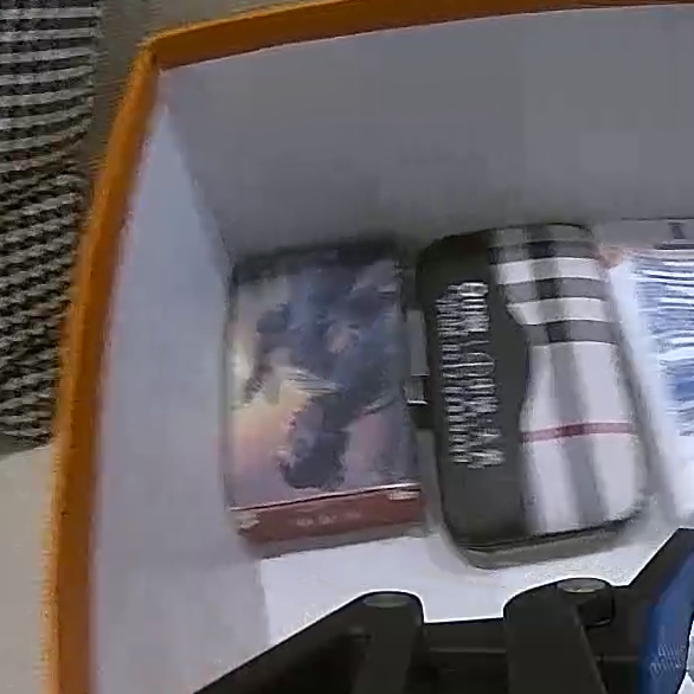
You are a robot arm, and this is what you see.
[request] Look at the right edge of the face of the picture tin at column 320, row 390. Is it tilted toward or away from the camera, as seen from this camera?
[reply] toward
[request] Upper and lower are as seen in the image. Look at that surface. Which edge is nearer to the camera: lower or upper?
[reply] lower
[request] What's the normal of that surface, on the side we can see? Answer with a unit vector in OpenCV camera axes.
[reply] (-0.19, -0.52, -0.83)
